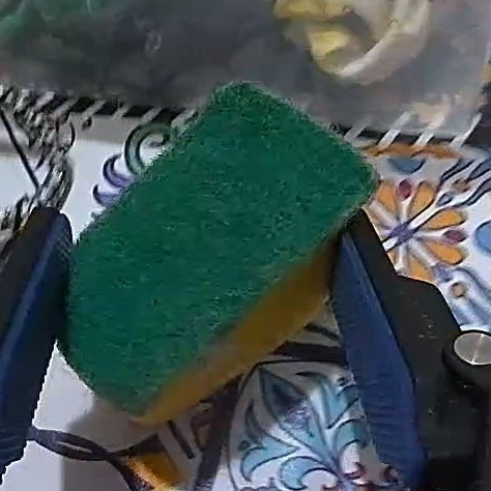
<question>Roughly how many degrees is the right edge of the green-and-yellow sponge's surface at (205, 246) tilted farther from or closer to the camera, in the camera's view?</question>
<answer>closer to the camera by 7 deg</answer>
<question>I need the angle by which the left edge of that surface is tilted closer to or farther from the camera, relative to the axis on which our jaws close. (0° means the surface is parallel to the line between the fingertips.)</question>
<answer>farther from the camera by 9 deg</answer>
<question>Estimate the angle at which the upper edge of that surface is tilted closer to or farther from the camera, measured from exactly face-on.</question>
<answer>farther from the camera by 15 deg</answer>
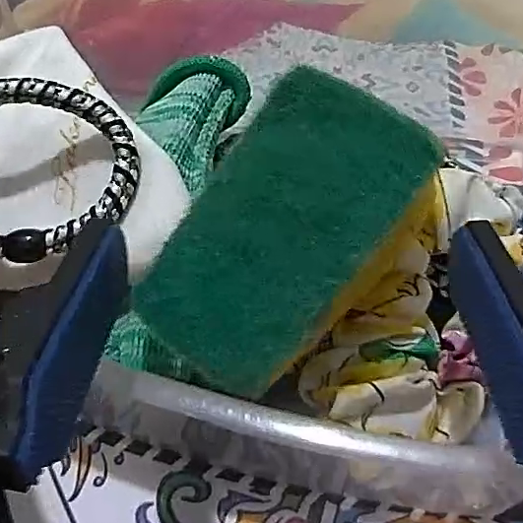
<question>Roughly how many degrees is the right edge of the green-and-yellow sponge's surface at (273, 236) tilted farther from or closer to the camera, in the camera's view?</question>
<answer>closer to the camera by 7 deg</answer>
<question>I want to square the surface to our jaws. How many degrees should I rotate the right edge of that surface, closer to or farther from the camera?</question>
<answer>turn it farther from the camera by 6 deg</answer>
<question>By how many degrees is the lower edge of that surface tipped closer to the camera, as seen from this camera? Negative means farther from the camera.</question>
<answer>4</answer>
